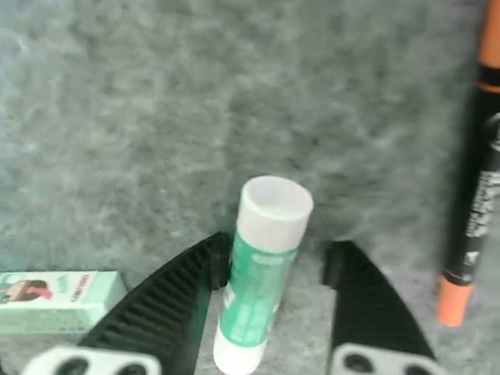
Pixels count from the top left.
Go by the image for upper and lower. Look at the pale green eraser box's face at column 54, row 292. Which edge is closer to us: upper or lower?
the lower edge
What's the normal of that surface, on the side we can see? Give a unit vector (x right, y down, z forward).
[-0.03, -0.82, -0.57]
